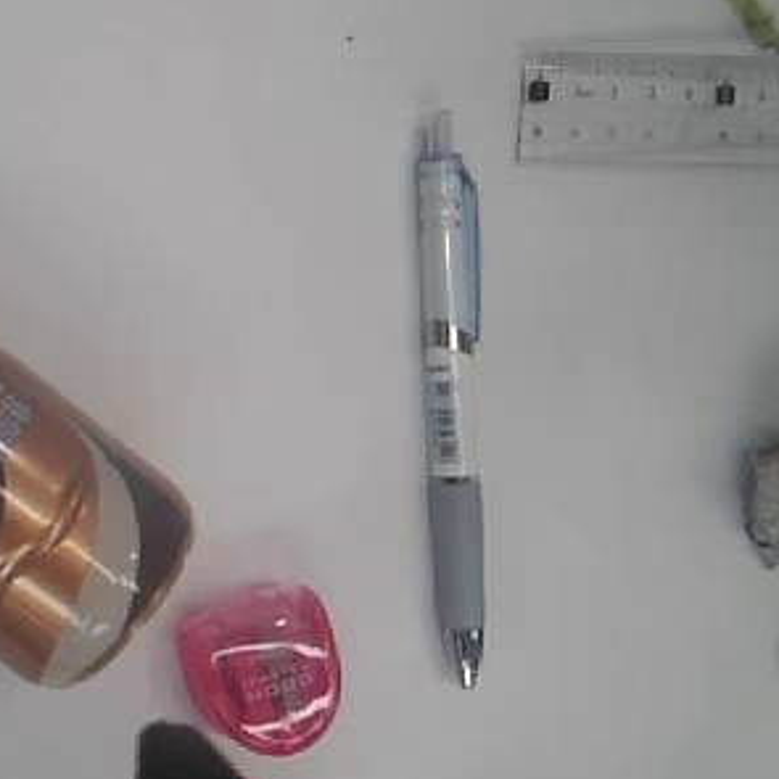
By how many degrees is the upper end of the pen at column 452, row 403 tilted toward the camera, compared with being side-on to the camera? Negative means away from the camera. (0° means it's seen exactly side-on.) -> 0
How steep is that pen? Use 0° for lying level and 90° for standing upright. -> 0 degrees.
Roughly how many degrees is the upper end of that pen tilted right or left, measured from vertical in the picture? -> 1 degree left.
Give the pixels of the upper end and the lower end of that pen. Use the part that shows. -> column 446, row 113 and column 459, row 687
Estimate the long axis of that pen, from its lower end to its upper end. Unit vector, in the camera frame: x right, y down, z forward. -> [-0.04, -1.00, 0.01]
